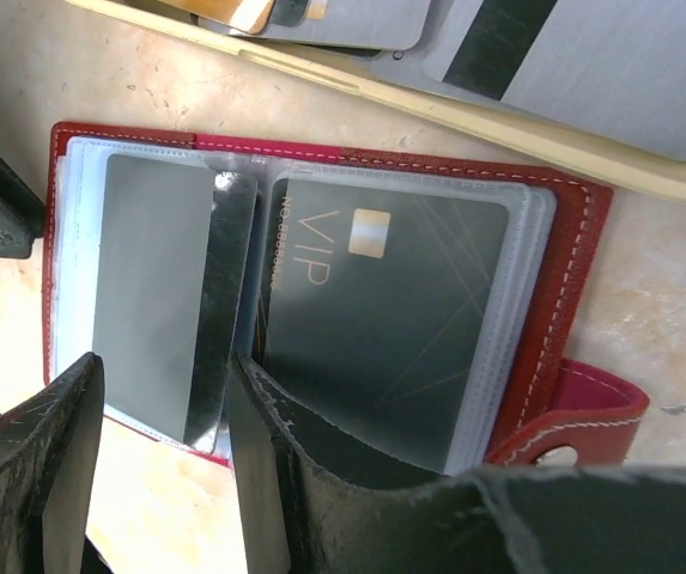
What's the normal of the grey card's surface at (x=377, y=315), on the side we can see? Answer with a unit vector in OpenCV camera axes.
x=-0.25, y=0.17, z=-0.95
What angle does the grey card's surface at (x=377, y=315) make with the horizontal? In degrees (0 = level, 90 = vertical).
1 degree
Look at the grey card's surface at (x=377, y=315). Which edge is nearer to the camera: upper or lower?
the upper edge
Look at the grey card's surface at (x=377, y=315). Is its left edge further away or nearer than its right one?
further away
